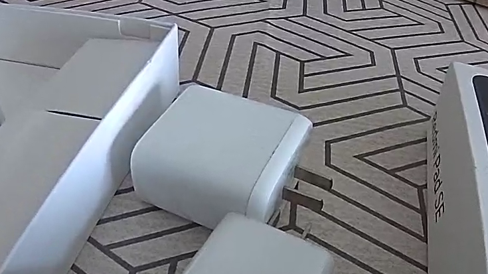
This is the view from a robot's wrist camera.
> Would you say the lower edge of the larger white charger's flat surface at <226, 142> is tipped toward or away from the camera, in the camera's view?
toward
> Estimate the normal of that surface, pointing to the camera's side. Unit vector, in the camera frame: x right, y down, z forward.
[0.02, -0.73, -0.69]
